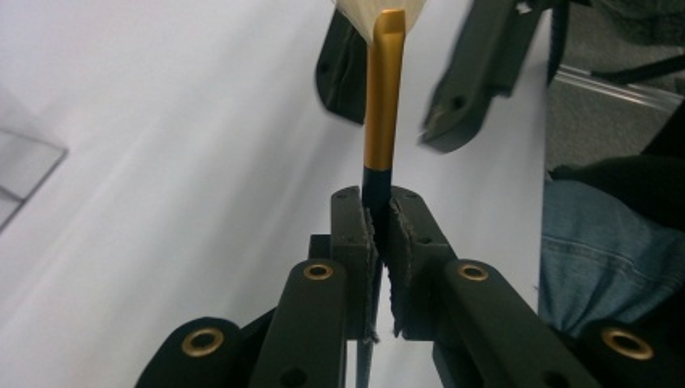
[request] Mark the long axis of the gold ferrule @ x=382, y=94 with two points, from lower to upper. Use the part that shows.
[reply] x=379, y=170 and x=386, y=10
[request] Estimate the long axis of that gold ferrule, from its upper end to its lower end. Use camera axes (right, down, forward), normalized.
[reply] [0.02, 0.83, 0.55]
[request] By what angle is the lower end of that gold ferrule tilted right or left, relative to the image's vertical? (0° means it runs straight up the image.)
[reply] left by 3°
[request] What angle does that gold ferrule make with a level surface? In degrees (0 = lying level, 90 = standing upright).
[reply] 61°
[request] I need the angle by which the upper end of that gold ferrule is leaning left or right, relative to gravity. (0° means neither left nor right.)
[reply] left by 11°
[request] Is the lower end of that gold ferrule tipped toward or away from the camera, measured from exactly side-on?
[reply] away
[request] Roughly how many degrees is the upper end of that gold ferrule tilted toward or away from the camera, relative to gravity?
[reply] away by 27°
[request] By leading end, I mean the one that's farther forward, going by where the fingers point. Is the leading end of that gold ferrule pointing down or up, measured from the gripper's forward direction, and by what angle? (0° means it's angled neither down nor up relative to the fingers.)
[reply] down by 74°
